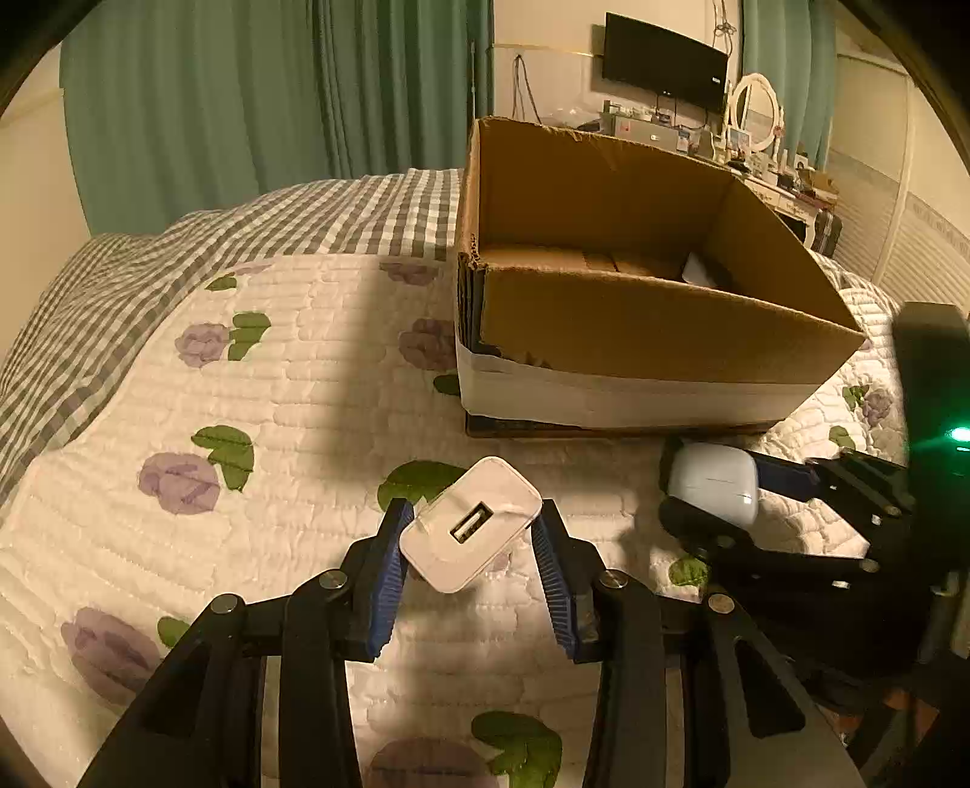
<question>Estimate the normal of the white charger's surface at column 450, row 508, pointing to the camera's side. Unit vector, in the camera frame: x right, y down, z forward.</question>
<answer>x=0.06, y=-0.49, z=-0.87</answer>
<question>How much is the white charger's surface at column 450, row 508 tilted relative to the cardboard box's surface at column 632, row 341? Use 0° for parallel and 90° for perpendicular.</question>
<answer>83 degrees</answer>
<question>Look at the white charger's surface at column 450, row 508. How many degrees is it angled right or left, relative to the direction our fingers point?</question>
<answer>right by 1 degree</answer>
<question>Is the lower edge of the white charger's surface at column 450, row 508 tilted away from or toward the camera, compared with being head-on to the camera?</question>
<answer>toward</answer>
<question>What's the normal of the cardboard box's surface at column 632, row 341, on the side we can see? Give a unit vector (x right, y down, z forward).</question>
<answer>x=0.01, y=0.80, z=-0.60</answer>
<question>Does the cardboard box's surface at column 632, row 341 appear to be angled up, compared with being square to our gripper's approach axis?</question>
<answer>no</answer>
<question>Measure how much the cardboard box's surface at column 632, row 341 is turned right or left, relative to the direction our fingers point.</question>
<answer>left by 1 degree</answer>
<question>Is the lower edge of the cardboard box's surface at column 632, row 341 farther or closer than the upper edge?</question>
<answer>farther</answer>
